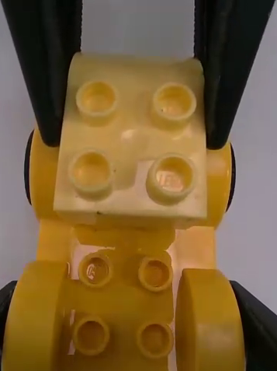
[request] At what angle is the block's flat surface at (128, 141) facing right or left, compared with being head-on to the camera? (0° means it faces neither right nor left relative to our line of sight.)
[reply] Right by 3°
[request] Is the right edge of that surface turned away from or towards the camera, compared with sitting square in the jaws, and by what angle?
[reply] Away from the camera by 1°
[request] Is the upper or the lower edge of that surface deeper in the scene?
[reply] The upper edge
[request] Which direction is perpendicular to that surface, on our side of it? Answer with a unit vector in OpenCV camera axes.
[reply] x=0.09, y=-0.27, z=-0.96
